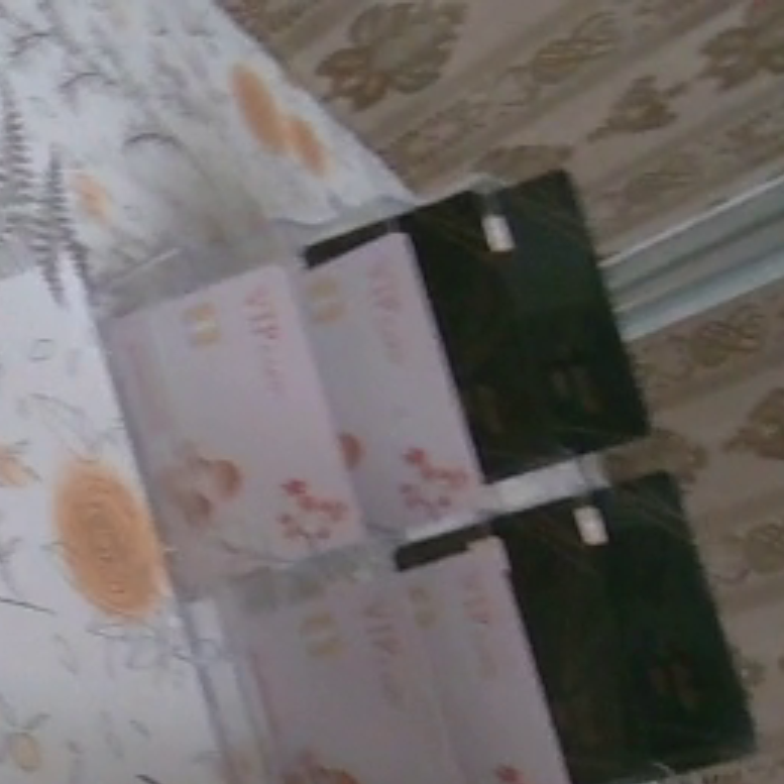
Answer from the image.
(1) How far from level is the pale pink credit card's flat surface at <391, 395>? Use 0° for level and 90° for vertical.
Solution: 68°
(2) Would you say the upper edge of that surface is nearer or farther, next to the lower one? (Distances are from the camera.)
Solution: Farther
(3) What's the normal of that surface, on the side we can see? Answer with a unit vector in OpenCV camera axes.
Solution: [-0.03, -0.21, -0.98]
